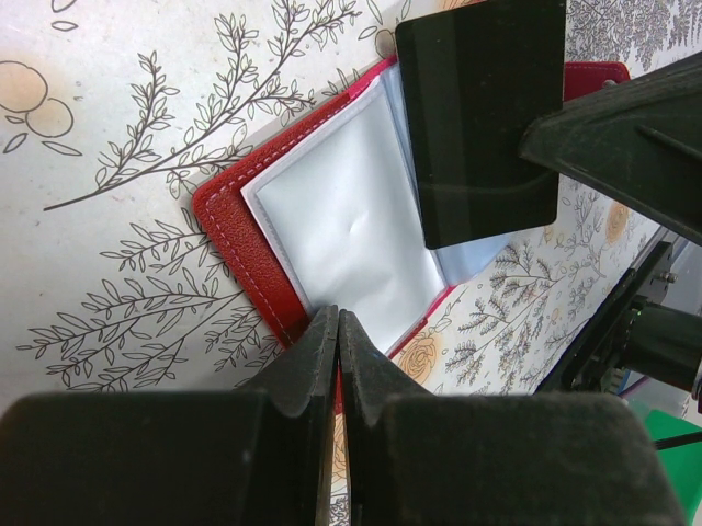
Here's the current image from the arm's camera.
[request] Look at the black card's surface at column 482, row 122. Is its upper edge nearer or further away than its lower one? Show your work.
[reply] Normal (right, down, forward): (0.00, 0.51, -0.86)
Result: nearer
